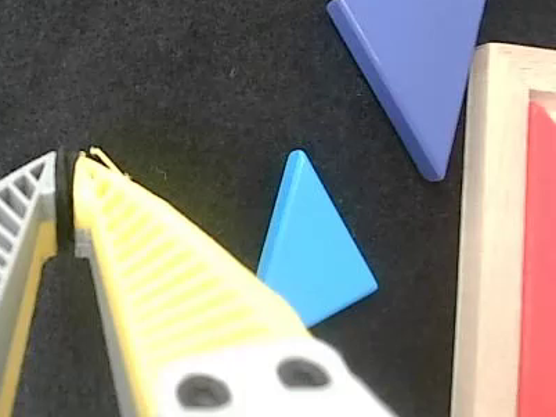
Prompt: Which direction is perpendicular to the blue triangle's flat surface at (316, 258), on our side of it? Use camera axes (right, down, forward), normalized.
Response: [0.26, 0.00, -0.97]

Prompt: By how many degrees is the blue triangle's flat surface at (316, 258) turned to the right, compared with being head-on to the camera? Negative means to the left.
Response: 18

